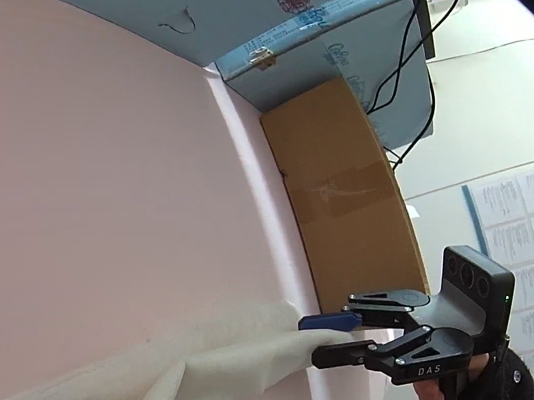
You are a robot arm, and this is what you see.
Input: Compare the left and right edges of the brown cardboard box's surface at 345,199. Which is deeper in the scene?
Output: left
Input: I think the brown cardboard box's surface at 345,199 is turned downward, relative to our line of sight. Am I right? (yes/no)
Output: no
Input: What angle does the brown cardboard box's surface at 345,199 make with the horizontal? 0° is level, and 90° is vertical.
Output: 86 degrees
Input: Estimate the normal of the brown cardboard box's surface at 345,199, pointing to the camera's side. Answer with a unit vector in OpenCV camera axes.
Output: [-0.47, -0.16, -0.87]
